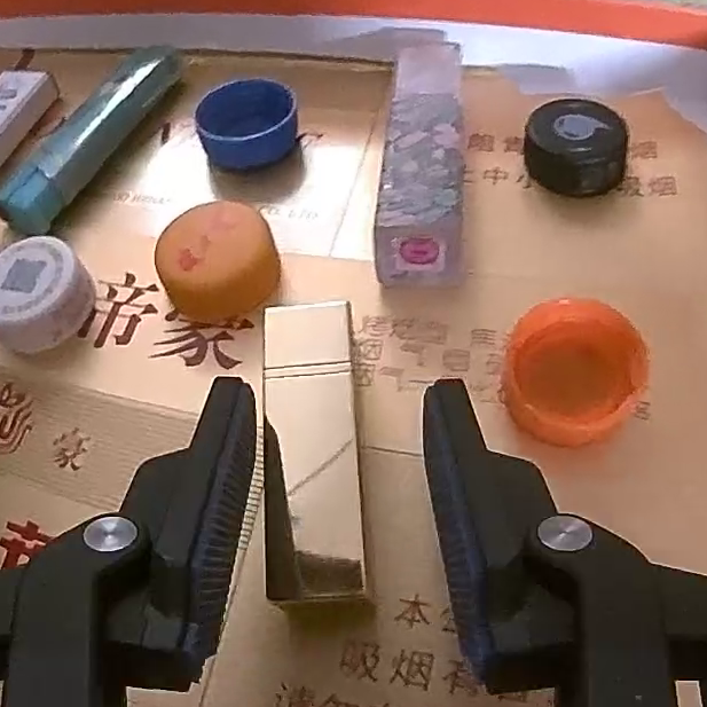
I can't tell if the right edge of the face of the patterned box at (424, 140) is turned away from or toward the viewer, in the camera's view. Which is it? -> toward the viewer
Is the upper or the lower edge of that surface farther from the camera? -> the upper edge
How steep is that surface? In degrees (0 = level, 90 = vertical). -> 6 degrees
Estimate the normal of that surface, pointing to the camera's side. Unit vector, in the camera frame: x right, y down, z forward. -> [-0.16, -0.57, -0.81]
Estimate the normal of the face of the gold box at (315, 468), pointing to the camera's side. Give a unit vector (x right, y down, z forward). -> [-0.07, -0.43, -0.90]
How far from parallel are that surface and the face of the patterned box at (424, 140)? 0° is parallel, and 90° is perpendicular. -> 11 degrees
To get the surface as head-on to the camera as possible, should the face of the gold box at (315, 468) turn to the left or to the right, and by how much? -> turn it 7 degrees to the right
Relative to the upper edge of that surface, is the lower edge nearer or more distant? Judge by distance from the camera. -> nearer
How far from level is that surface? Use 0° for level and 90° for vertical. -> 6 degrees
